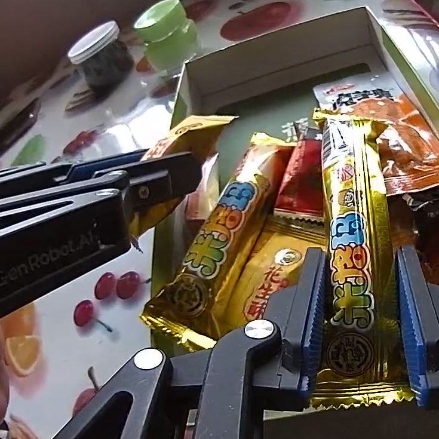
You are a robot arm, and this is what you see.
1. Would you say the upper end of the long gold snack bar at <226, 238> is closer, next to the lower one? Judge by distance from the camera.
No
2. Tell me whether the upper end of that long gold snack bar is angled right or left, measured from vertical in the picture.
Right
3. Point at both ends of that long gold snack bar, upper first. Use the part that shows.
<279, 136> and <179, 342>
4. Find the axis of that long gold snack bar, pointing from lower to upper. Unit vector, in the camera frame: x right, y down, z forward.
x=0.41, y=-0.75, z=0.51
